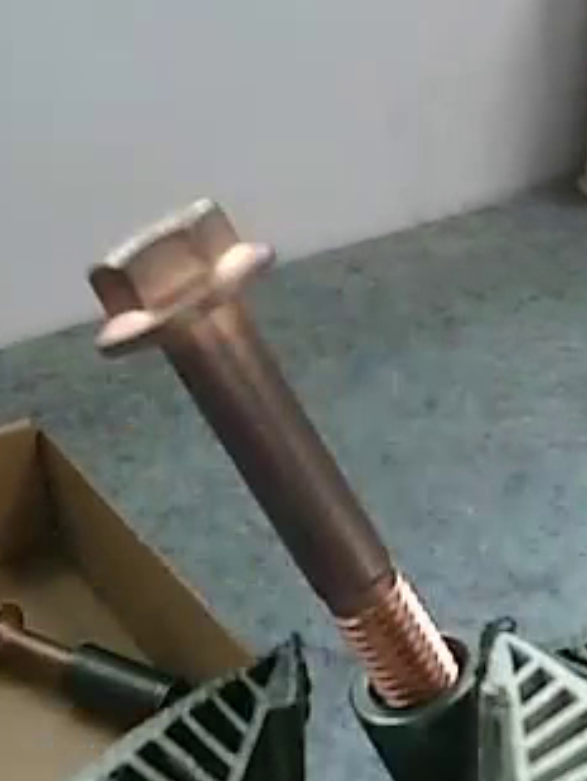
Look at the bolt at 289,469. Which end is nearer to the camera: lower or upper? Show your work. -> Ends: upper 145,229; lower 430,702
Axis, lower to upper (right, down, forward): (-0.41, -0.72, -0.56)
Result: the upper end
